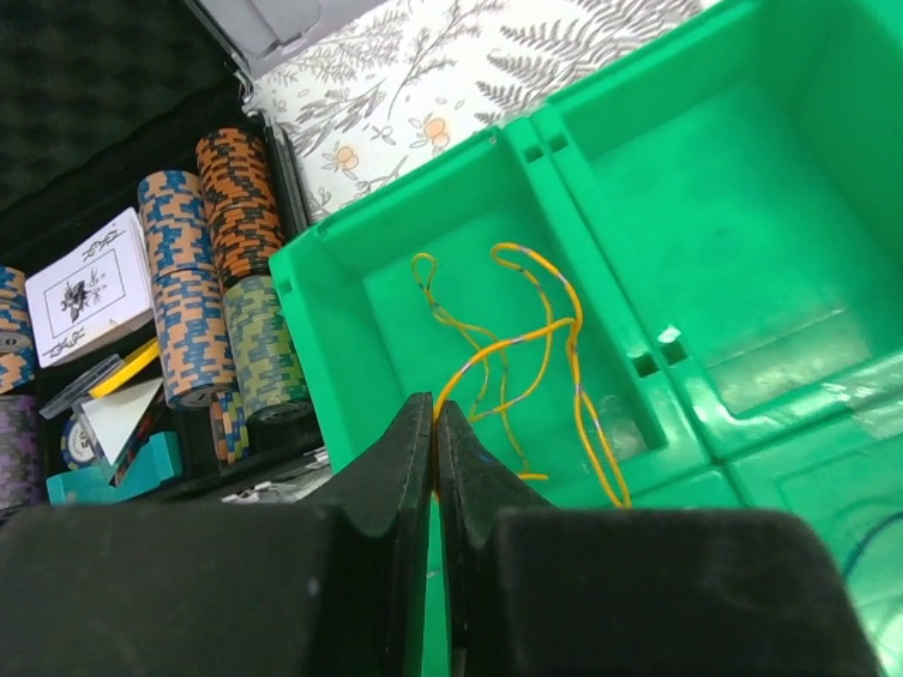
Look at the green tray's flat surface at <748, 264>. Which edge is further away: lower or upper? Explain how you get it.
Normal (right, down, forward): (-0.30, -0.24, -0.92)
Result: upper

